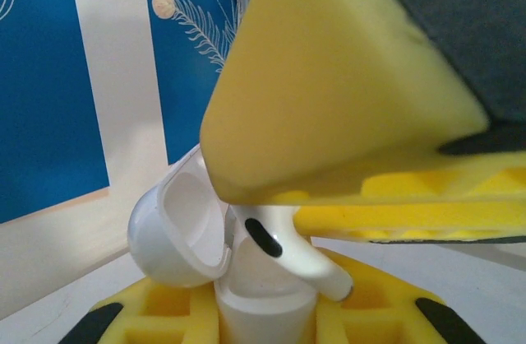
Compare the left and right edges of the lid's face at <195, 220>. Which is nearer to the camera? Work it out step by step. Normal (right, down, forward): x=0.69, y=-0.66, z=-0.30
Result: The left edge.
